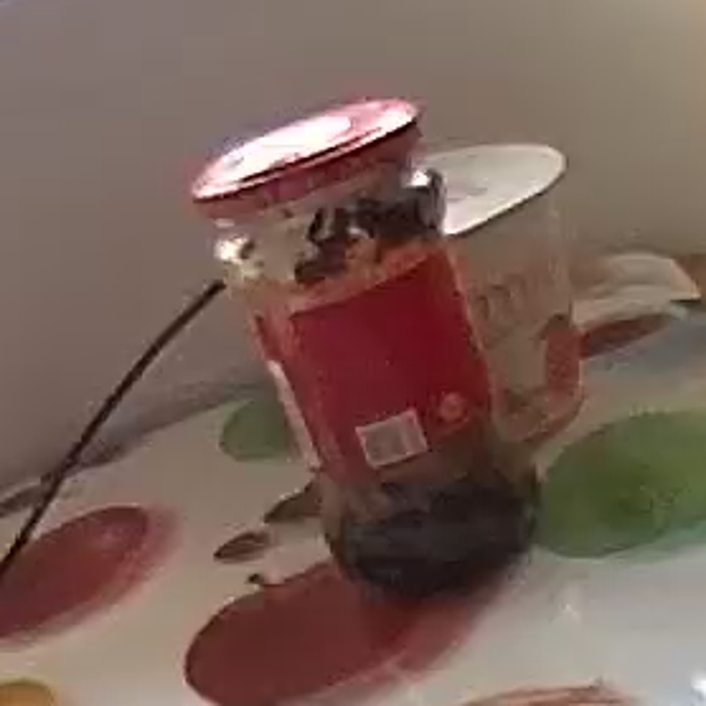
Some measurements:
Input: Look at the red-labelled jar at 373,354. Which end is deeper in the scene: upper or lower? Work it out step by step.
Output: Ends: upper 298,120; lower 451,588
Axis, lower to upper (right, down, forward): [-0.31, -0.90, -0.31]
Result: The lower end.
